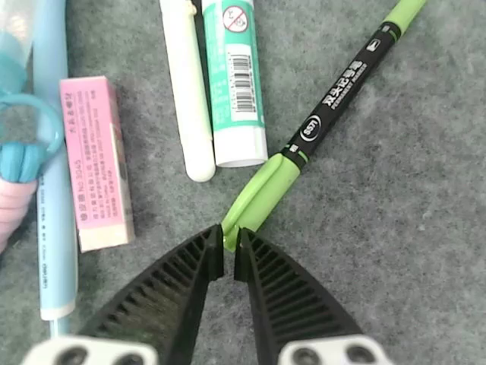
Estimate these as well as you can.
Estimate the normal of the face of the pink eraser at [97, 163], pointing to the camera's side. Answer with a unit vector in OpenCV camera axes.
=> x=0.14, y=-0.07, z=-0.99
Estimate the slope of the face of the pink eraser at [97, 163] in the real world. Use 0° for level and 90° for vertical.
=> 1 degree
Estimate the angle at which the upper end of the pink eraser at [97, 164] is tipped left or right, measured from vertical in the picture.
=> 8 degrees left
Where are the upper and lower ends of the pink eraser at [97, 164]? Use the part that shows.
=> [84, 77] and [109, 246]
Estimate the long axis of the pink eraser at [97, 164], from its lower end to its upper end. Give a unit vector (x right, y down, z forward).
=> x=-0.16, y=-0.99, z=0.05
